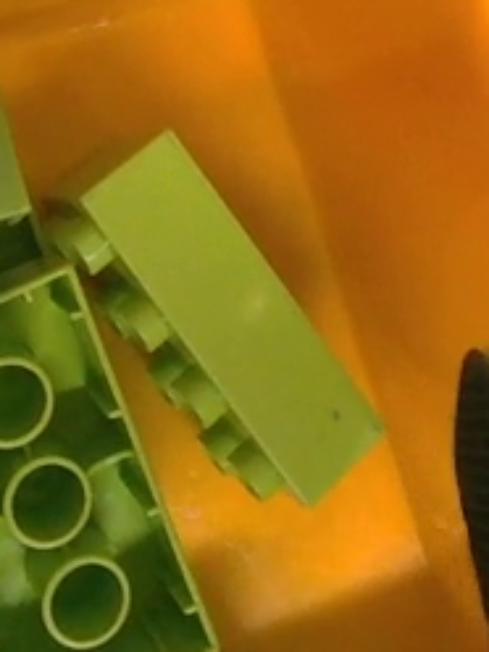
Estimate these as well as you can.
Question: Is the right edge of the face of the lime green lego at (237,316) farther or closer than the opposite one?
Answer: farther

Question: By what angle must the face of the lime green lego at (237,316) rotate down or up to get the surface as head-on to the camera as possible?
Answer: turn it up by 10°

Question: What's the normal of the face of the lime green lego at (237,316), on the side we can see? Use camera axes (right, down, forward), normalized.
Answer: (0.33, 0.17, -0.93)

